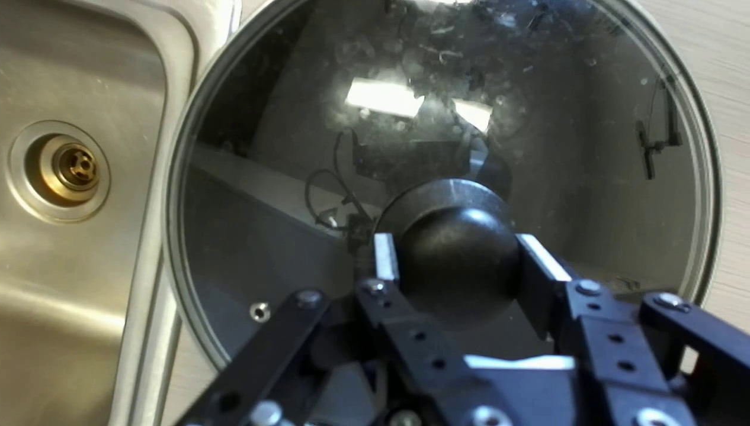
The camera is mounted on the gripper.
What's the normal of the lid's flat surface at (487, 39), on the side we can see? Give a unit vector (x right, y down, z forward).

[-0.02, 0.15, -0.99]

